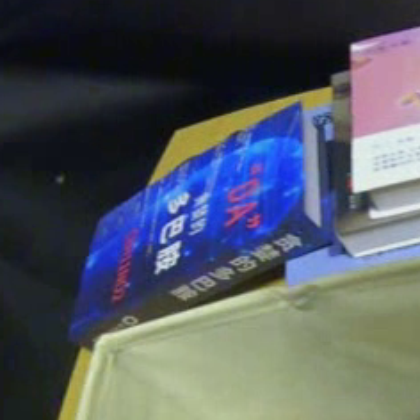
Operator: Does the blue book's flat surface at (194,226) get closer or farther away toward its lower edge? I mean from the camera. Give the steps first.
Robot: Normal (right, down, forward): (-0.66, -0.56, -0.49)
Result: Closer
